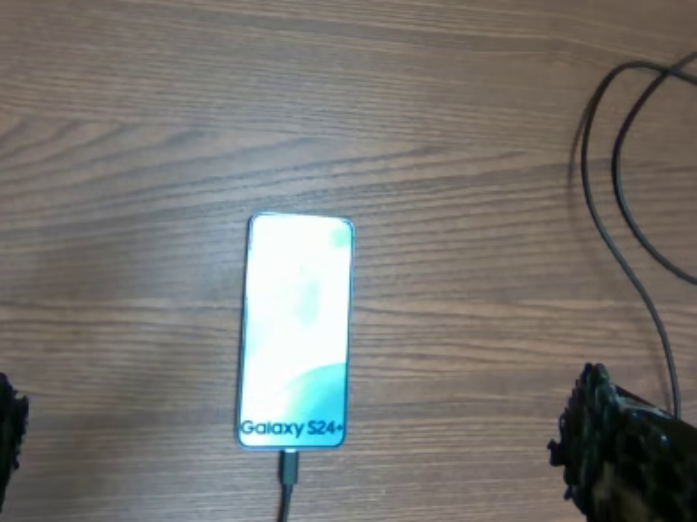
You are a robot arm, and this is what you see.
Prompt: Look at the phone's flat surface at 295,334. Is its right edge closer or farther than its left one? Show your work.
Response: Normal (right, down, forward): x=0.27, y=-0.05, z=-0.96
Result: farther

